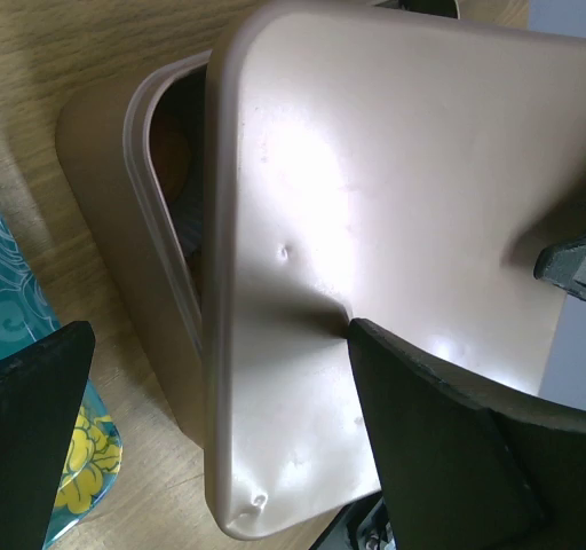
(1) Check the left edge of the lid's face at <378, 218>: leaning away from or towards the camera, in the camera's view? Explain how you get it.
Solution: Normal (right, down, forward): x=0.53, y=0.31, z=-0.79
Result: Towards.
